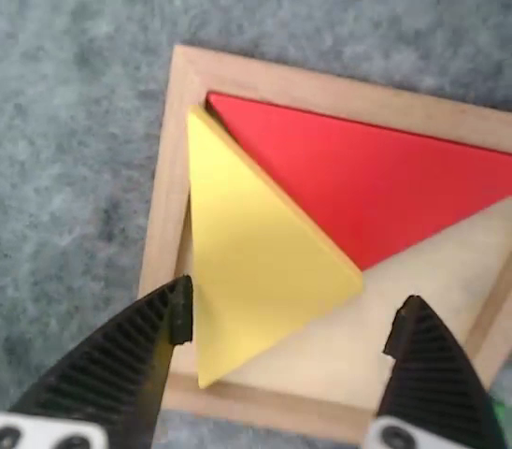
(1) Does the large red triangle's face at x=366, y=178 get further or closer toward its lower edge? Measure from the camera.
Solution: Further.
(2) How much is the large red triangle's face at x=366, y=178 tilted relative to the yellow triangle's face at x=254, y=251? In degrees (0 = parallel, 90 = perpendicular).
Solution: 3°.
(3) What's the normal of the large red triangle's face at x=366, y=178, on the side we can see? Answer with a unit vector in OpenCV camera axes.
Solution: [0.06, 0.40, -0.92]
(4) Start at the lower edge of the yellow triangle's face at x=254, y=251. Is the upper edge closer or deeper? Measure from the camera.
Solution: Closer.
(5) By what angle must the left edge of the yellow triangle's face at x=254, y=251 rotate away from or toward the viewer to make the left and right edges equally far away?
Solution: 0°.
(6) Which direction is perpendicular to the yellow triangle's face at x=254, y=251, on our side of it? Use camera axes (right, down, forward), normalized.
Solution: [0.01, 0.39, -0.92]
